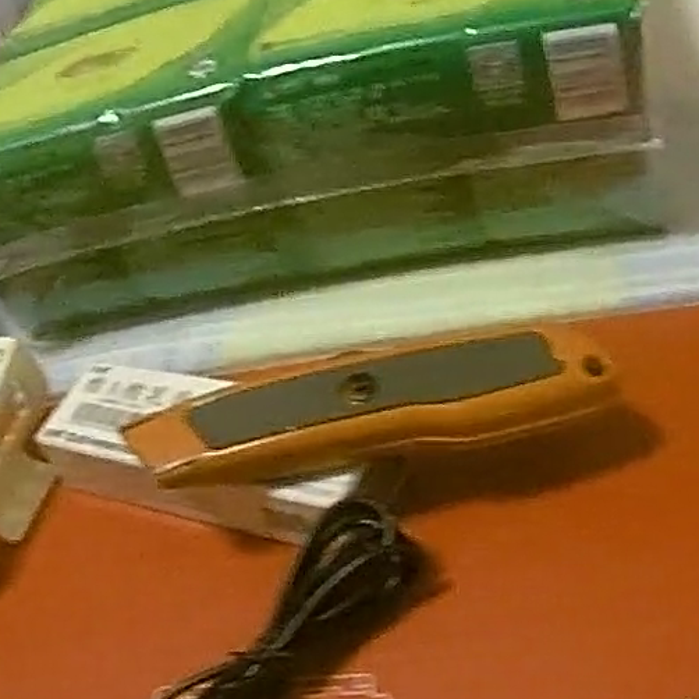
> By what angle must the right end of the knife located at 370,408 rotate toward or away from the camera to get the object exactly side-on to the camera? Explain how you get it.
Ends: right 614,365; left 127,456
Axis, left to right (right, down, forward): (0.98, -0.19, -0.11)
Result: Turn it away from the camera by 6°.
